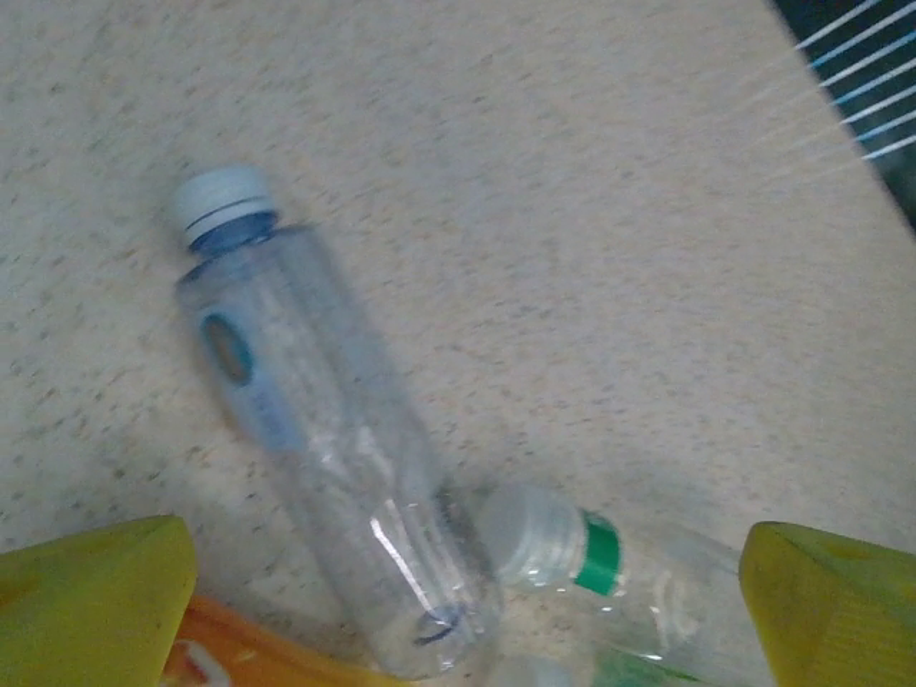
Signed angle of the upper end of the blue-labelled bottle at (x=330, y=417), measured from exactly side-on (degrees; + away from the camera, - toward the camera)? -5
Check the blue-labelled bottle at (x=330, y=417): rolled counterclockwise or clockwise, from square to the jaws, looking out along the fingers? Counterclockwise.
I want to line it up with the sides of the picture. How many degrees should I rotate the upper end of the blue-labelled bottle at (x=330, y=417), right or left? Turn it right by 28 degrees.
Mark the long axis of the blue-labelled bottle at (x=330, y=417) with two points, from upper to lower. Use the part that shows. (x=201, y=175) and (x=462, y=660)
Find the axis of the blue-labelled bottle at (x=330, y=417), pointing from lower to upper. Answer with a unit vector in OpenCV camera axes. (-0.46, -0.89, -0.07)
